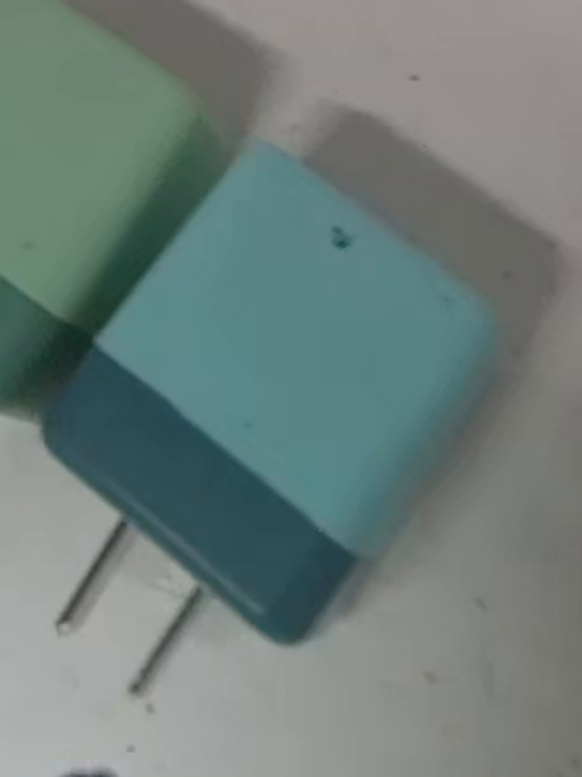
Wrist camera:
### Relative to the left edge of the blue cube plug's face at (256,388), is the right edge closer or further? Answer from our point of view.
Closer

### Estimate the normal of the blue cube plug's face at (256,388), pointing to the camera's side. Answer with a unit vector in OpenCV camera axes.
(-0.15, -0.12, -0.98)

